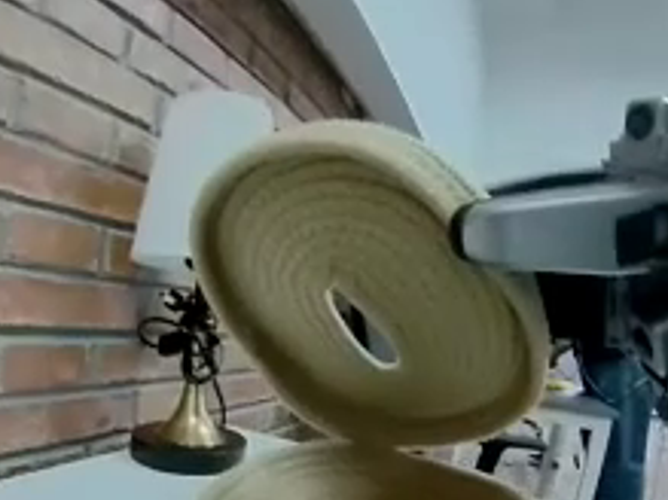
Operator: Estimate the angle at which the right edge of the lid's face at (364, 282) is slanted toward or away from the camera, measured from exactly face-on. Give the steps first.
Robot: Normal (right, down, forward): [-0.27, 0.47, -0.84]
Result: 15 degrees toward
